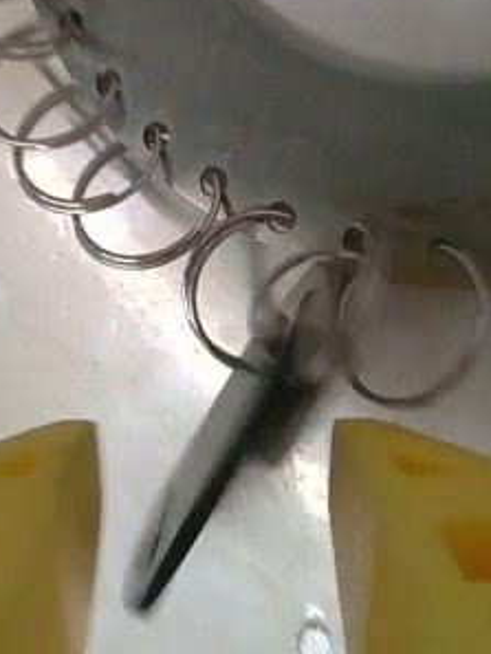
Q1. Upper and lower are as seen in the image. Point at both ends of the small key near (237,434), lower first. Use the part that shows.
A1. (119,598) and (344,284)

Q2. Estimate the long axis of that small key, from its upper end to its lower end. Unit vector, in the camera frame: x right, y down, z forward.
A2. (-0.52, 0.75, 0.40)

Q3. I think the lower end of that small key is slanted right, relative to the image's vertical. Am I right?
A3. No.

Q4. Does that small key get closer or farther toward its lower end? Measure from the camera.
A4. Farther.

